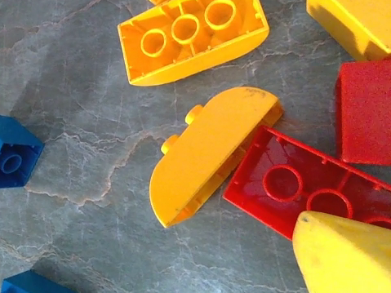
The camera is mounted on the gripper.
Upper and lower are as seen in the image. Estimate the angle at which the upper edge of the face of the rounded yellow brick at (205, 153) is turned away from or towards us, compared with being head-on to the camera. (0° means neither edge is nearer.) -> 2 deg away from us
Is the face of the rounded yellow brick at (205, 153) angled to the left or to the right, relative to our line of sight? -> To the left
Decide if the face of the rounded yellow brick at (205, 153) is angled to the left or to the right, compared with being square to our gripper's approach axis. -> To the left
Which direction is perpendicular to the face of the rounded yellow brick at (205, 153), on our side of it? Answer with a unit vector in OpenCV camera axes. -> (-0.31, -0.05, -0.95)
